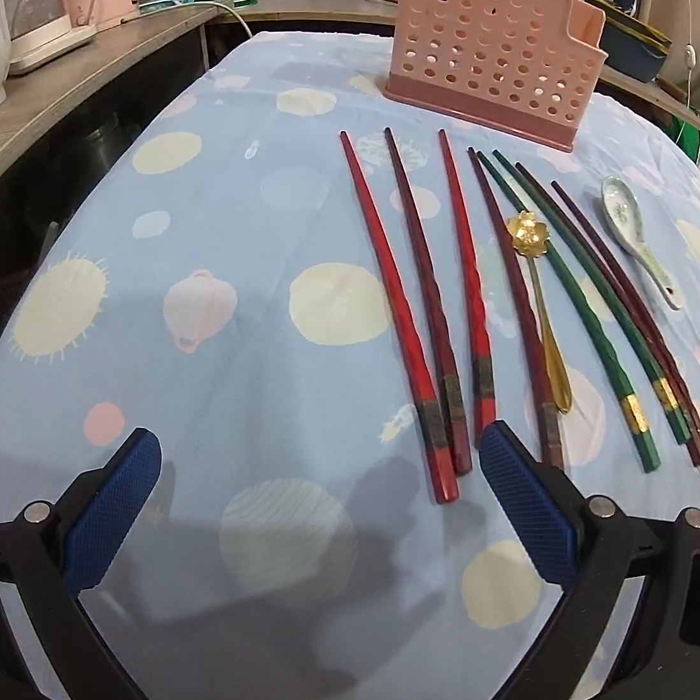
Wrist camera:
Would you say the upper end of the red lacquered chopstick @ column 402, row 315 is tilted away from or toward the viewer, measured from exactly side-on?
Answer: Away
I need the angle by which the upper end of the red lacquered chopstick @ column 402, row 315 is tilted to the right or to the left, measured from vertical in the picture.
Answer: 16° left
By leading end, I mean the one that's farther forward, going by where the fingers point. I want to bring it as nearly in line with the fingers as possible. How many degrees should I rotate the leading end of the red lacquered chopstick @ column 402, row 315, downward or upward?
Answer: Turn it 40° down
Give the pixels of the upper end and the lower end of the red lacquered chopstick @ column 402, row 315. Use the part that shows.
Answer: column 340, row 132 and column 450, row 501
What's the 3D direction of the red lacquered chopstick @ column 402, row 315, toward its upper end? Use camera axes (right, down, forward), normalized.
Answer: x=-0.17, y=-0.86, z=0.48
